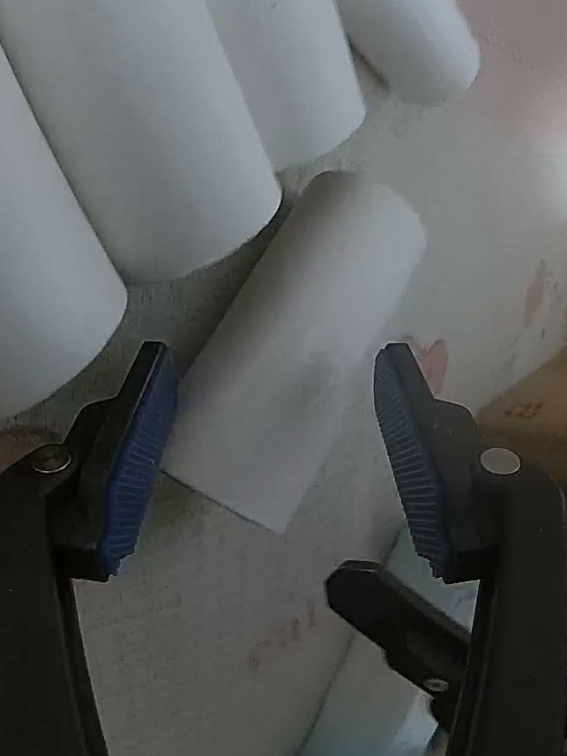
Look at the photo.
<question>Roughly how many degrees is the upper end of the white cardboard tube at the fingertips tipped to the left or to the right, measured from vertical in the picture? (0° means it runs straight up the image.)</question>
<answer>28° to the right.</answer>
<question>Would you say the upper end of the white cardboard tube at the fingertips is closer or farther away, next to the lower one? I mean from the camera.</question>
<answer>Farther away.</answer>
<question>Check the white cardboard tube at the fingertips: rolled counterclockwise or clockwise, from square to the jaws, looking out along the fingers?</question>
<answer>Clockwise.</answer>
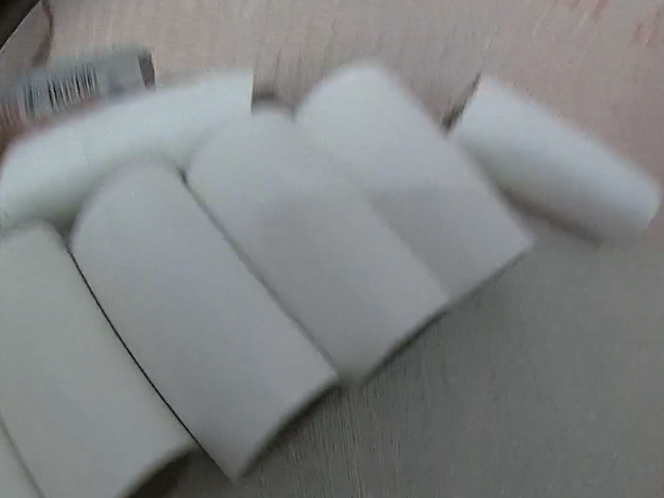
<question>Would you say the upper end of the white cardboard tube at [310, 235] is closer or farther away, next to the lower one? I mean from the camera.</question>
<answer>Farther away.</answer>
